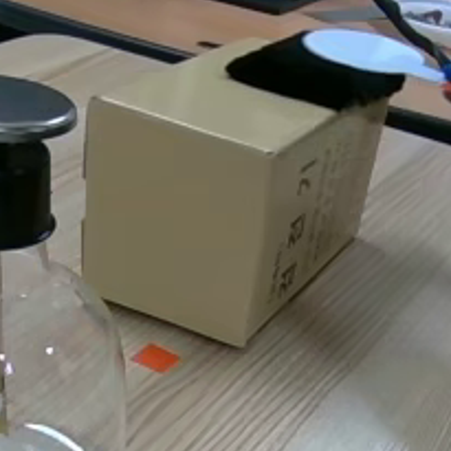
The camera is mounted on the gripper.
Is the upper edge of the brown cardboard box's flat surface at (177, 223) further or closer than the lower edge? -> Closer
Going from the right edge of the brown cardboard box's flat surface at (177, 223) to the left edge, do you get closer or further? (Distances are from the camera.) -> Further
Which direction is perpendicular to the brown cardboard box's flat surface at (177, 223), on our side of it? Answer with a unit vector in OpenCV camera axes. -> (-0.45, 0.33, -0.83)
